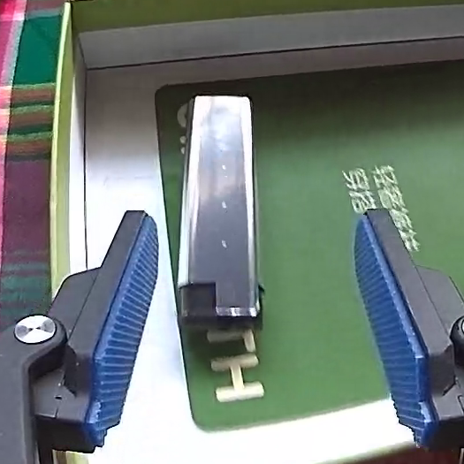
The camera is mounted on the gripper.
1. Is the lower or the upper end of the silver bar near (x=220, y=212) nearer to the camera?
The lower end.
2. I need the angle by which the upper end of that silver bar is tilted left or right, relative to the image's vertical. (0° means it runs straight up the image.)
Right by 2 degrees.
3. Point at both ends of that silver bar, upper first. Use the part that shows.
(x=225, y=95) and (x=215, y=329)
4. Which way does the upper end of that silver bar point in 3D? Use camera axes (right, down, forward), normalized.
x=0.03, y=-0.90, z=0.43
